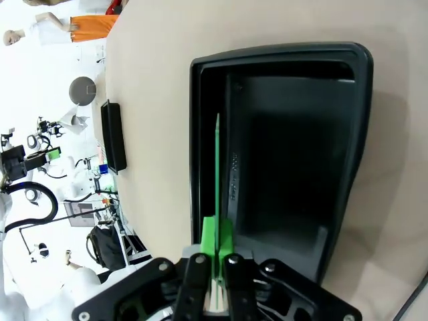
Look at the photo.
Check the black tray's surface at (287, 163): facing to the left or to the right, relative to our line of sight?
left
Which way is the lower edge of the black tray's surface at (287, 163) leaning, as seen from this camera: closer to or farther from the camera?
farther
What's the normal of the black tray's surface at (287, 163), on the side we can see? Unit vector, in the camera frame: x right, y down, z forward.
x=-0.82, y=0.16, z=-0.55
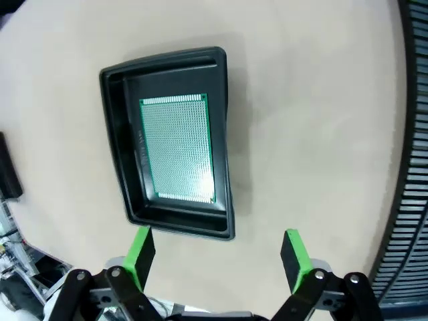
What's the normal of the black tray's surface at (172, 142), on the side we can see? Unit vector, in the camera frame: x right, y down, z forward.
x=-0.31, y=0.34, z=-0.89
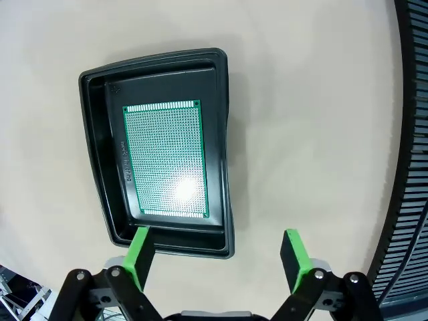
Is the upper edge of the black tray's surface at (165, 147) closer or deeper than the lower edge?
closer
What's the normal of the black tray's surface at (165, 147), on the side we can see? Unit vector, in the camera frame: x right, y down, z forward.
x=-0.17, y=0.32, z=-0.93
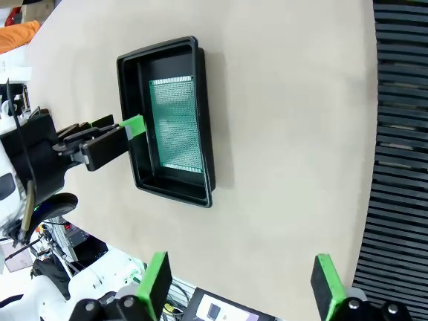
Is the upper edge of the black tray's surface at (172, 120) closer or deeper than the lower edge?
closer
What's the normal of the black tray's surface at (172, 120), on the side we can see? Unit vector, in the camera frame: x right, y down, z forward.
x=-0.58, y=0.31, z=-0.75
